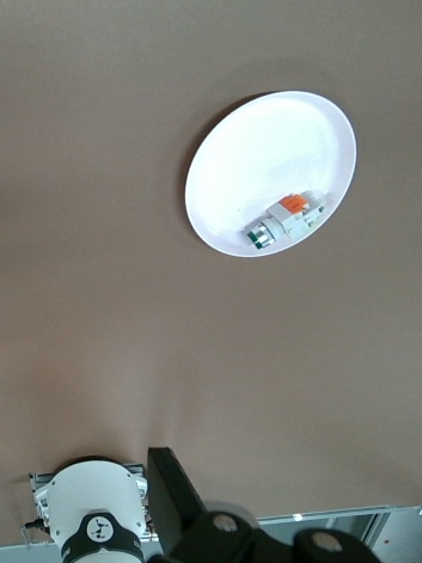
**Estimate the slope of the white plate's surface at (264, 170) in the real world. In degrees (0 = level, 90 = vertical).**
1 degree

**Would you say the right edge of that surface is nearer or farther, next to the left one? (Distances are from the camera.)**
farther

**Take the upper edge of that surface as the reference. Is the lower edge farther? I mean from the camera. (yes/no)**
yes

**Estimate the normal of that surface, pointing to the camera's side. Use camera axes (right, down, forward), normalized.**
(0.35, 0.52, -0.78)

